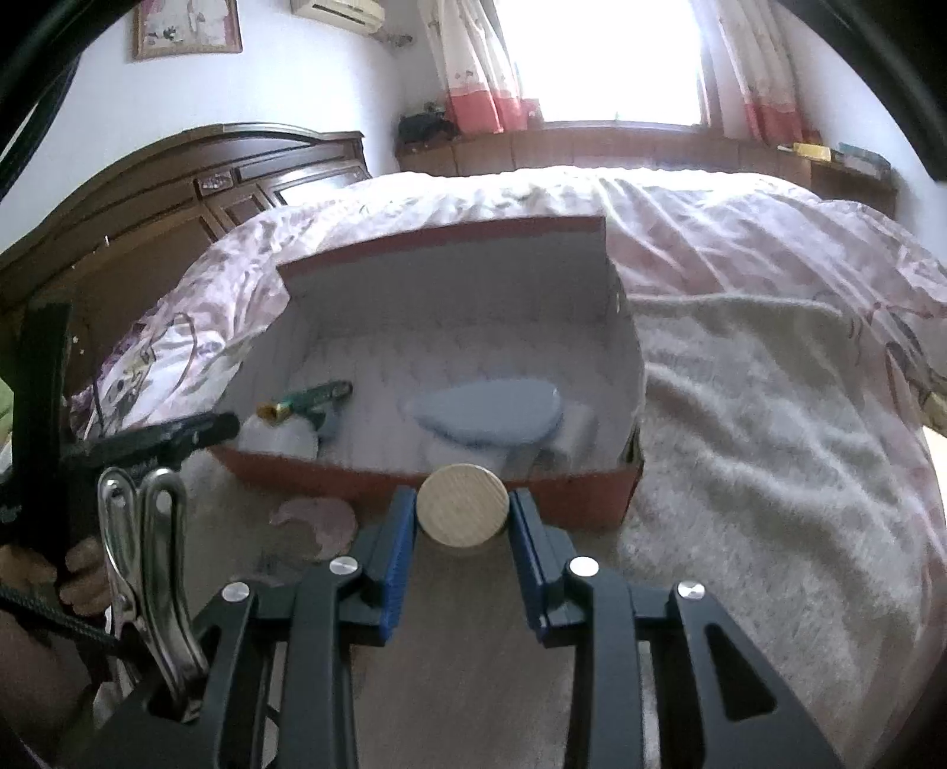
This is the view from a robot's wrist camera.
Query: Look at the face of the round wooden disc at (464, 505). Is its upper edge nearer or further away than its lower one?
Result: further away
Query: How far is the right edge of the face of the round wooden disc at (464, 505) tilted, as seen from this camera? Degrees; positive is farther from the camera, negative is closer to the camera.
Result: -4
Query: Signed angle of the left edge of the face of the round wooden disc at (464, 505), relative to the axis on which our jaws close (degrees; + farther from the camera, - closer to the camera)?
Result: 5
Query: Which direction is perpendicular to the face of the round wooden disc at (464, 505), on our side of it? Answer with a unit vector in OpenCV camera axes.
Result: [-0.05, -0.61, -0.79]
